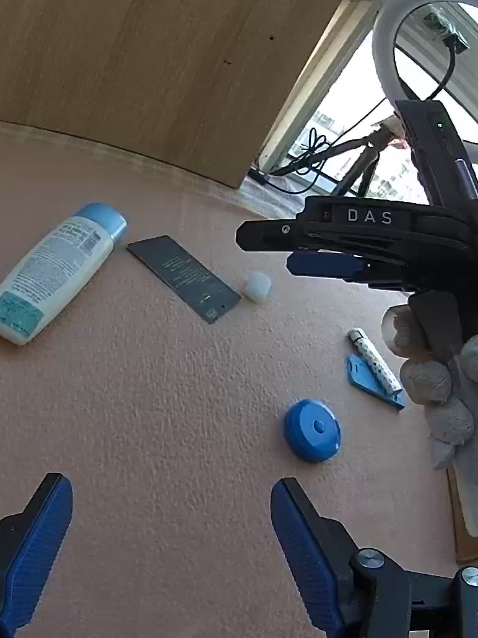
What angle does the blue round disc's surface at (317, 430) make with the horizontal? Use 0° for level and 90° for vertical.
1°
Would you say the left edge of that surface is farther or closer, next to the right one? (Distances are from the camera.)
closer
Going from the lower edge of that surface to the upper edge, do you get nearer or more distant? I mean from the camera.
more distant
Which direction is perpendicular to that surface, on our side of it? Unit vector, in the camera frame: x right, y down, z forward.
(0.49, -0.58, -0.65)
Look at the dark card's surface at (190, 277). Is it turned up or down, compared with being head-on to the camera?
up
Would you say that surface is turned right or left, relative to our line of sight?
right
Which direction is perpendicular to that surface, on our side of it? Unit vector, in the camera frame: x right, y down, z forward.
(0.49, -0.59, -0.64)
